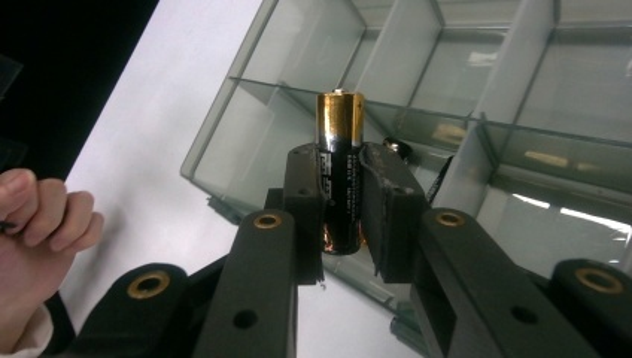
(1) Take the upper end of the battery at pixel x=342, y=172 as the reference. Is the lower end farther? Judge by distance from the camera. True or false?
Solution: True.
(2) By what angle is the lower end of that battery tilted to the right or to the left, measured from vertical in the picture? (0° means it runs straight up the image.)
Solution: Right by 1 degree.
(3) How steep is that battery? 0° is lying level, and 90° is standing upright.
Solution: 33 degrees.
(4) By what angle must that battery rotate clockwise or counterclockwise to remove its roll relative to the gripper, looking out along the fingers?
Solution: Turn it CW by 3 degrees.
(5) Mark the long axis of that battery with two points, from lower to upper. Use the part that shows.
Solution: x=343, y=254 and x=340, y=90
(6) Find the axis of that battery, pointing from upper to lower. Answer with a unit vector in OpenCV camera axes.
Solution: (0.05, 0.95, 0.31)
